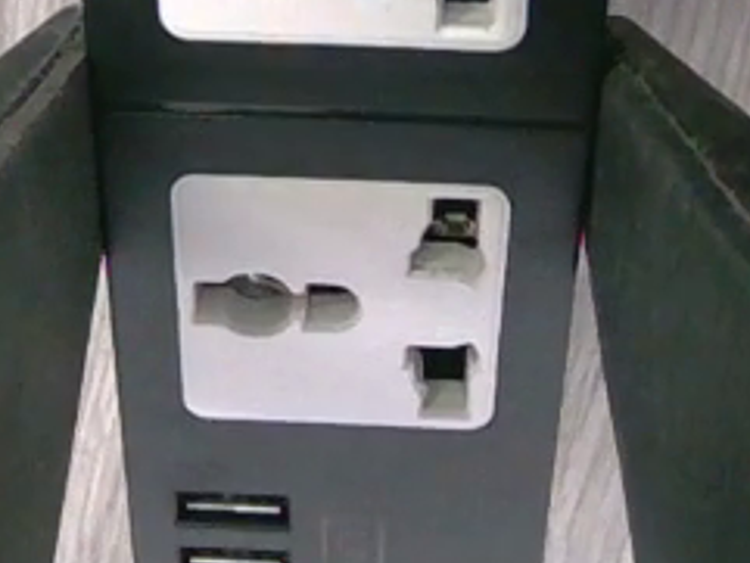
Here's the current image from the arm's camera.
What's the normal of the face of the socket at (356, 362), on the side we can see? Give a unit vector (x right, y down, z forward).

(-0.01, 0.63, -0.78)

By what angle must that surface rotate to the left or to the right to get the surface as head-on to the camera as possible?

Turn it right by 2°

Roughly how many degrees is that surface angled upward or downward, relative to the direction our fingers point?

Up by 28°

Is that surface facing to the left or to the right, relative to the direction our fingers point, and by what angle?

Left by 1°

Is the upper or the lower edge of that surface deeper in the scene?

Lower

